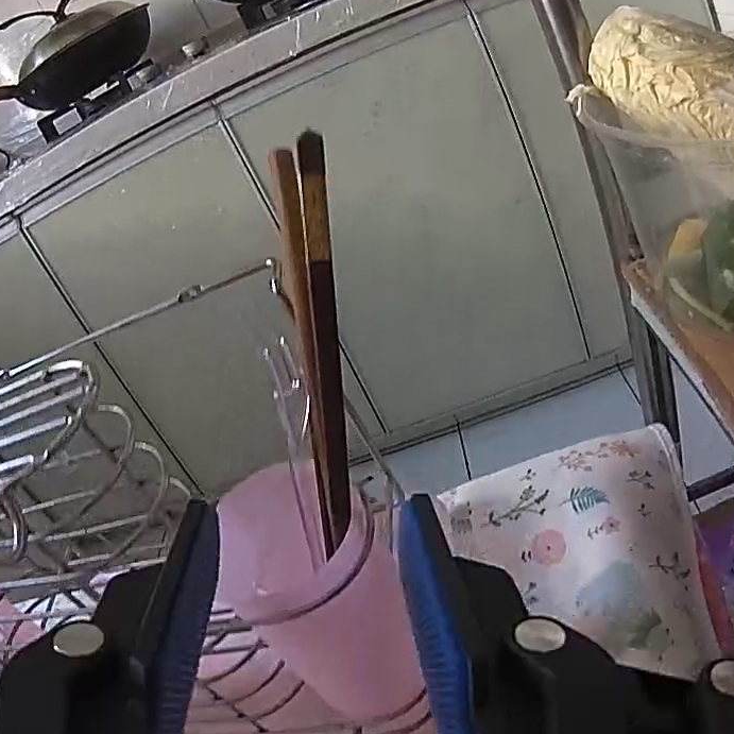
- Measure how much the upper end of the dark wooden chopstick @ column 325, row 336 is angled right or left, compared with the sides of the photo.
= 4 degrees left
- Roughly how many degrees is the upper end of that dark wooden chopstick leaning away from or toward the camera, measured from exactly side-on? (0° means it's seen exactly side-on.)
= 31 degrees toward
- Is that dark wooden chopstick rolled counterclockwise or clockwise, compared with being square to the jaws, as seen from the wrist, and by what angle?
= 5 degrees counterclockwise
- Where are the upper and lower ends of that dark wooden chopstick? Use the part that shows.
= column 309, row 130 and column 340, row 544
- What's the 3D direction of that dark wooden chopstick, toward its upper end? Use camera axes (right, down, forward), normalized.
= [-0.04, -0.86, -0.50]
